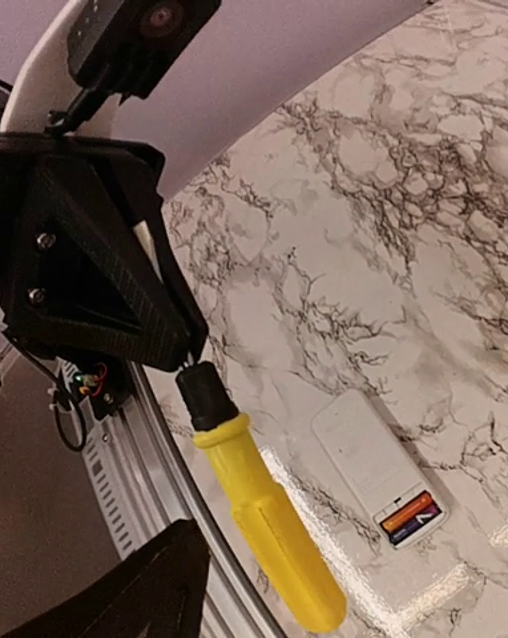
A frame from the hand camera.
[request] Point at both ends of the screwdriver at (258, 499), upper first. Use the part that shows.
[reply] (196, 363) and (333, 630)
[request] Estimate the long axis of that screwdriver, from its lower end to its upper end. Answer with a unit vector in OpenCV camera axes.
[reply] [-0.37, -0.92, 0.10]
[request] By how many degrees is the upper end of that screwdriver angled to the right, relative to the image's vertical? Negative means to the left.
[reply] -27
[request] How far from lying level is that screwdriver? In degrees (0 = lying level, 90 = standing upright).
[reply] 30°
